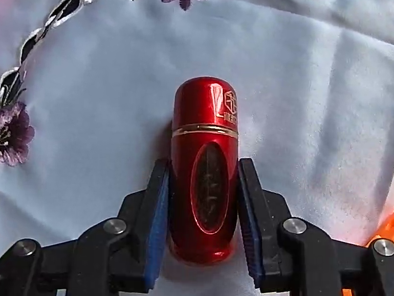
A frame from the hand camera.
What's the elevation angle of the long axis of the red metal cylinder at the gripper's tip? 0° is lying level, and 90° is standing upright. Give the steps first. Ends: upper <211, 77>; lower <195, 263>
Axis, lower to upper (right, down, forward): (0.09, -0.98, 0.19)
Up: (-0.15, -0.26, -0.95)
Result: 3°.
